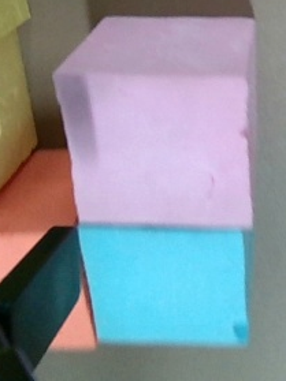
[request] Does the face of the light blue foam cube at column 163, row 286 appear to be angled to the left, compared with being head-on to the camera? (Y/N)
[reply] Y
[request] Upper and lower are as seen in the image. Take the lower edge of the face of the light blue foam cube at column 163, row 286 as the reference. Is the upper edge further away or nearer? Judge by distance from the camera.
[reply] Nearer
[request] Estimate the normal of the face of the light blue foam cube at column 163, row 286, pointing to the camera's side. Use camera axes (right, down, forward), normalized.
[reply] (-0.20, 0.60, -0.77)
